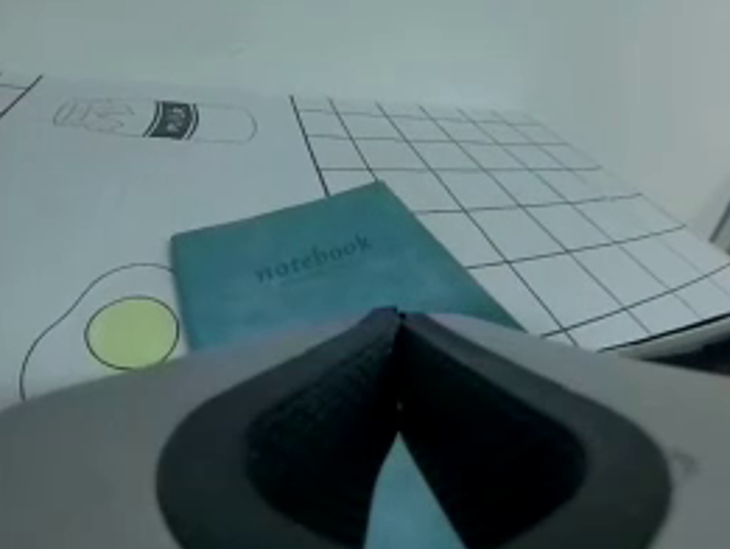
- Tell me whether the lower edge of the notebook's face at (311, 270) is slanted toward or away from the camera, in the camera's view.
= toward
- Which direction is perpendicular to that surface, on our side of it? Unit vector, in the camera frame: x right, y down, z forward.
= x=0.03, y=-0.67, z=-0.74
